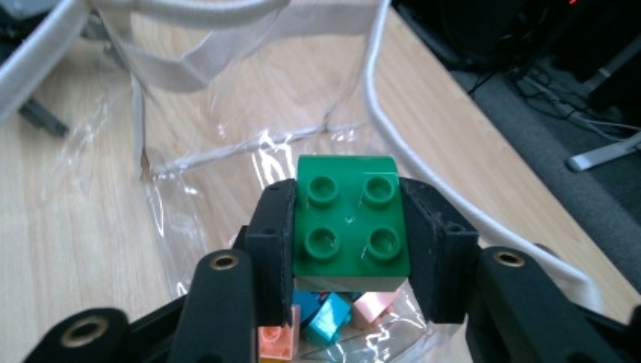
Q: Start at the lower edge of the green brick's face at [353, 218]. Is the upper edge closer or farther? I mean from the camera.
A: farther
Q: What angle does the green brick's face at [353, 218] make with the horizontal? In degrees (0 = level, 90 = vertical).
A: 12 degrees
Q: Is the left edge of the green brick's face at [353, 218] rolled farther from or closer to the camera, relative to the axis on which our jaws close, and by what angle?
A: 0 degrees
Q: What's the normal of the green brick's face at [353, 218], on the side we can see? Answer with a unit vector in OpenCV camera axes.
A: x=0.01, y=-0.45, z=-0.89
